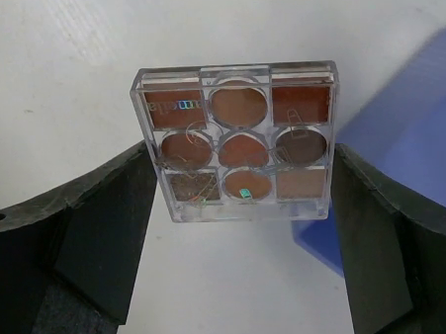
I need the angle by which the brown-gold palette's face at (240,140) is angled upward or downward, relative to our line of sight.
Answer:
down by 40 degrees
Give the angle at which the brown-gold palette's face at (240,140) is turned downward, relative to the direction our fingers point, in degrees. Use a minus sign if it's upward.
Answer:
-16
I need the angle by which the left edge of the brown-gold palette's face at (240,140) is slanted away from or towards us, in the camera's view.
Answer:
away by 4 degrees
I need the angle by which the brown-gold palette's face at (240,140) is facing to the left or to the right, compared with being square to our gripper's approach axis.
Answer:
left by 1 degree
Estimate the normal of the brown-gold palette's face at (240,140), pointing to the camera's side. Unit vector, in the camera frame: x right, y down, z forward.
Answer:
(-0.09, 0.69, -0.72)
